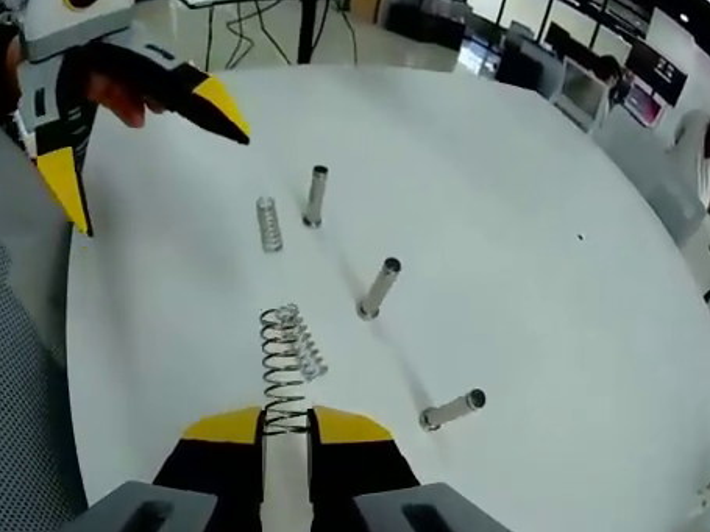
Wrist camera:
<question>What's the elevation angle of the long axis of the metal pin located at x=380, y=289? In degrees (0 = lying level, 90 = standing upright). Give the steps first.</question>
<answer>Ends: lower x=363, y=318; upper x=396, y=259
Axis, upper to lower (right, down, forward): [-0.24, 0.59, 0.77]
Up: [0.23, -0.59, -0.77]
Result: 89 deg.</answer>
